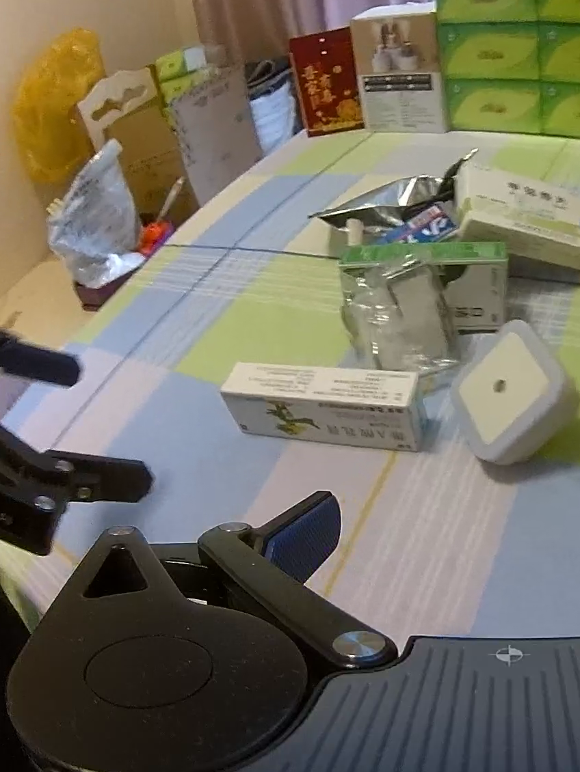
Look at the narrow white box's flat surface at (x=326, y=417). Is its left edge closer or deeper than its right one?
Deeper.
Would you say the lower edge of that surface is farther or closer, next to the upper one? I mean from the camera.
Farther.
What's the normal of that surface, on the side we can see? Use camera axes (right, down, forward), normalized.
x=-0.41, y=0.65, z=-0.64
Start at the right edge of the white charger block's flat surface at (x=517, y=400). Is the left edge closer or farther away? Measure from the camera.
Farther away.
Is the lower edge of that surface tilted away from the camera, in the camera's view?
No.
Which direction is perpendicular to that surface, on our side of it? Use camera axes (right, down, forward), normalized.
x=-0.86, y=-0.32, z=-0.40
